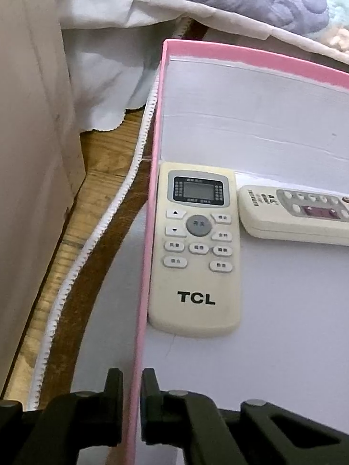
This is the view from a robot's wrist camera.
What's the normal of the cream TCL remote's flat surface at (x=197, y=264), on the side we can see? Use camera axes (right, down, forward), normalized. [0.13, -0.52, -0.85]
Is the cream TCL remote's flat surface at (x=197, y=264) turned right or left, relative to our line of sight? Right.
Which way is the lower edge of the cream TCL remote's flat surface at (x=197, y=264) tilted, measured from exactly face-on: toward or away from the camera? Toward the camera.
